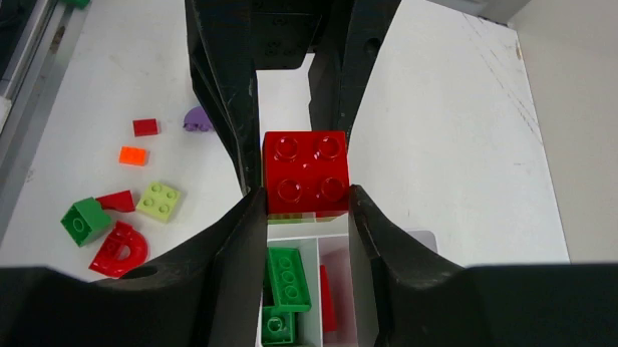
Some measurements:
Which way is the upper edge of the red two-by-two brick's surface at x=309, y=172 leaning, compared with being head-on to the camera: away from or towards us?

away

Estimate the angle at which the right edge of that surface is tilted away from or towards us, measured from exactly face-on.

8° away

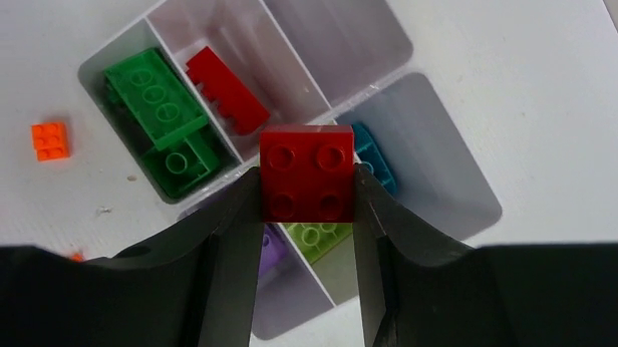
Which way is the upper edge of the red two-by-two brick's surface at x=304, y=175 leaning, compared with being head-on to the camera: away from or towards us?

towards

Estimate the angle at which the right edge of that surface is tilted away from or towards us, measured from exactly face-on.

4° towards

